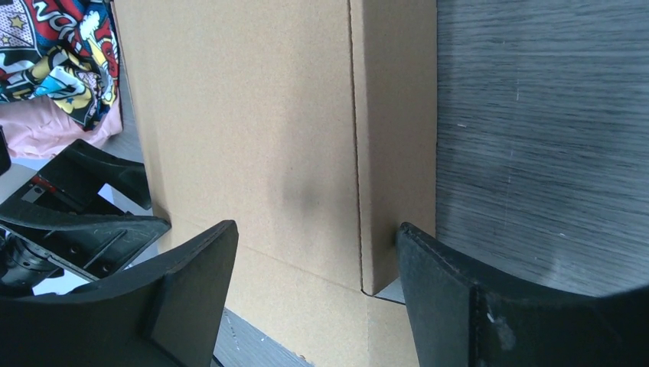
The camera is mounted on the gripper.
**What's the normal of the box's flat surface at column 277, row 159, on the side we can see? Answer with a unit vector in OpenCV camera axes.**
[-0.67, 0.21, -0.71]

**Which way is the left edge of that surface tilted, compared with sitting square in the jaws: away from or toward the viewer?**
away

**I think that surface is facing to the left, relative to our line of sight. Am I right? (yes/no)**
yes

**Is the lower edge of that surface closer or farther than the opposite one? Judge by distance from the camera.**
farther

